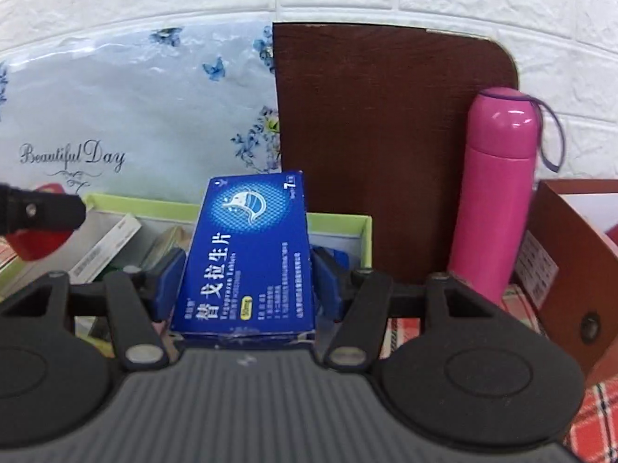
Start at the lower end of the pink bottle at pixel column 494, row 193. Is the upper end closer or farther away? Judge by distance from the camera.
closer
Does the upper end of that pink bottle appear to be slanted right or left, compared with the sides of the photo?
right
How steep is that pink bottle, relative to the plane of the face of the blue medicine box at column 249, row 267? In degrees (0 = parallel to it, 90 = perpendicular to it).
71 deg
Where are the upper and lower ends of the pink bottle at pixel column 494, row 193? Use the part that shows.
column 503, row 87 and column 470, row 297
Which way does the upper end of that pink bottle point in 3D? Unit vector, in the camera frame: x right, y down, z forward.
x=-0.02, y=-0.88, z=-0.48
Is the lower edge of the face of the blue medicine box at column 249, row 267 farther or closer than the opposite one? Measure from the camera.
closer
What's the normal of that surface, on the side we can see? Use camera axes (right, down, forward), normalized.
x=0.00, y=-0.68, z=-0.73
